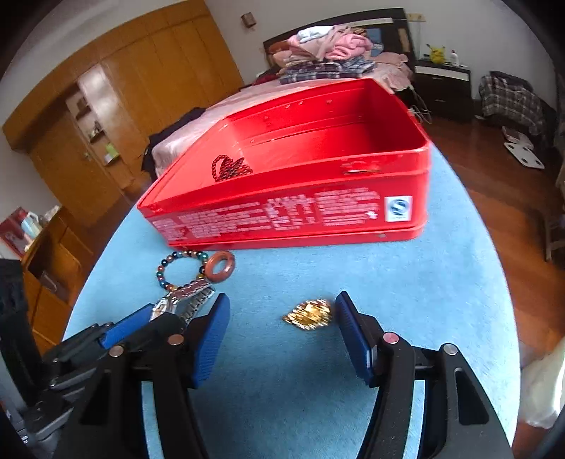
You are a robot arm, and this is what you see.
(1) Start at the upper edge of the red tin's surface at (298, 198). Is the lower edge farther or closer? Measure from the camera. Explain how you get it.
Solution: Normal (right, down, forward): x=-0.21, y=0.74, z=-0.64
Result: Farther.
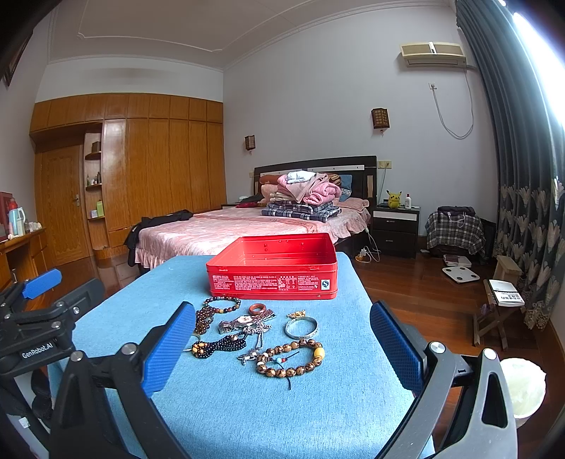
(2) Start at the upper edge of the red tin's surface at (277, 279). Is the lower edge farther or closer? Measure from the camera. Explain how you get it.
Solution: Normal (right, down, forward): x=-0.13, y=0.19, z=-0.97
Result: Farther.
